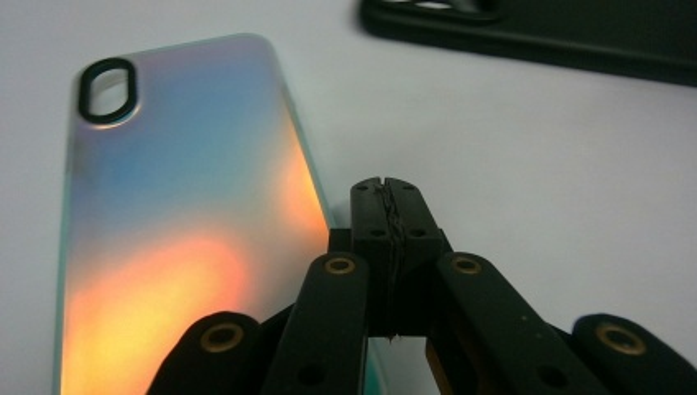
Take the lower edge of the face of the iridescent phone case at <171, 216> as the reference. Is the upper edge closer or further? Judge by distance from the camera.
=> Further
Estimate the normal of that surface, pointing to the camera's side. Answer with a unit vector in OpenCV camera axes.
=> (0.04, -0.45, -0.89)
